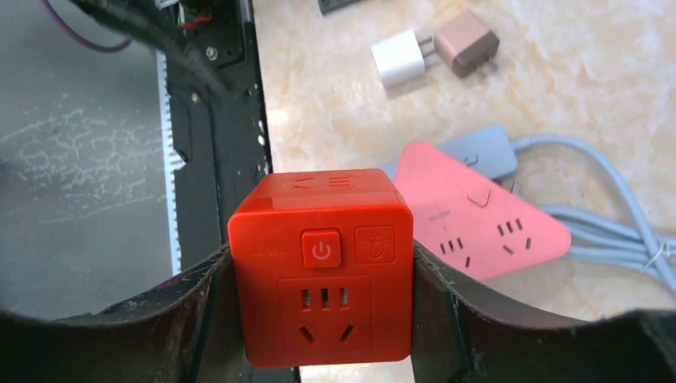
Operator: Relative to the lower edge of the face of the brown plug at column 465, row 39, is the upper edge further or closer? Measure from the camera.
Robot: further
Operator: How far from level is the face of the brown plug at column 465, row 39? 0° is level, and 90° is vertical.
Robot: 4°
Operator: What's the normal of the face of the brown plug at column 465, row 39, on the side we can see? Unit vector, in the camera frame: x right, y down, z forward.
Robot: (-0.30, -0.17, -0.94)
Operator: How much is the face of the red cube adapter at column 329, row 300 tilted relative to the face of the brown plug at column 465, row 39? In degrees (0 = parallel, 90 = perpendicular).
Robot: 30°
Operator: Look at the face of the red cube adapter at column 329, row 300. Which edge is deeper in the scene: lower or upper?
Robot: lower
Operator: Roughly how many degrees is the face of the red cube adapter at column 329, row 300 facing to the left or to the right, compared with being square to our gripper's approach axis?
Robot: right by 1°
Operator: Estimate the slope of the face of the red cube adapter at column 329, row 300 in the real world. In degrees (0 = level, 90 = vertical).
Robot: 27°
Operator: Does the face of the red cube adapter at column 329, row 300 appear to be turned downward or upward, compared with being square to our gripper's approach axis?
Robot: up
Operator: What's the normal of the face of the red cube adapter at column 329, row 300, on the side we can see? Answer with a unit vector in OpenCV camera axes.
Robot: (0.03, 0.23, -0.97)
